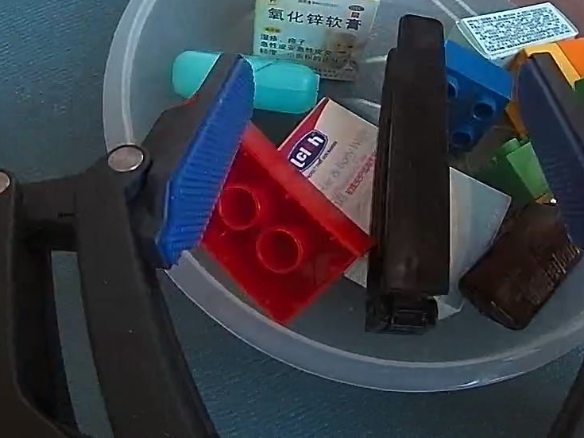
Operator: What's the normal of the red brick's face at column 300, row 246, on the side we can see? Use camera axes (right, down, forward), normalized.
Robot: [-0.31, 0.04, -0.95]
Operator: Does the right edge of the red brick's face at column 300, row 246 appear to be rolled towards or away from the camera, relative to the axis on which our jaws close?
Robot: towards
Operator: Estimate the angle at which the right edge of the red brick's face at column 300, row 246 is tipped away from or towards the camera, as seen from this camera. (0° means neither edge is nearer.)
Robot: towards by 17°
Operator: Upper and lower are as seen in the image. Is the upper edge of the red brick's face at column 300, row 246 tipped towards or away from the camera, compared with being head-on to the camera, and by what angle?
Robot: towards by 6°
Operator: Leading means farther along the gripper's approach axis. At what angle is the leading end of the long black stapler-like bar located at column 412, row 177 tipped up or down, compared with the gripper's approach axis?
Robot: up by 21°
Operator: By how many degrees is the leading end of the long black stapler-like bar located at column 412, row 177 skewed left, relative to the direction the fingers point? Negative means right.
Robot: -4
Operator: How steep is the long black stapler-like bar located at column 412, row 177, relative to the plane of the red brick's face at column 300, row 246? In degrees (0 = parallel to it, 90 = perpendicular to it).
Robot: 23°
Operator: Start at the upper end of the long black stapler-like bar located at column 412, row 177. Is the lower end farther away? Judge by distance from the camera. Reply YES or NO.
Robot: NO
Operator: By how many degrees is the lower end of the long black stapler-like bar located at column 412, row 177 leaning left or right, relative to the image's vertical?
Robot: left by 2°
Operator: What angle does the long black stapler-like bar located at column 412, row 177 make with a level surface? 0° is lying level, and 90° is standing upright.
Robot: 3°
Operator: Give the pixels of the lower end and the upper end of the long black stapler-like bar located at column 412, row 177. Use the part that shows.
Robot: column 404, row 335 and column 416, row 15
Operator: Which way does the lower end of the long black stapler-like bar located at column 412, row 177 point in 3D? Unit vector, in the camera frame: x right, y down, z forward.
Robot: [-0.17, 0.93, -0.32]
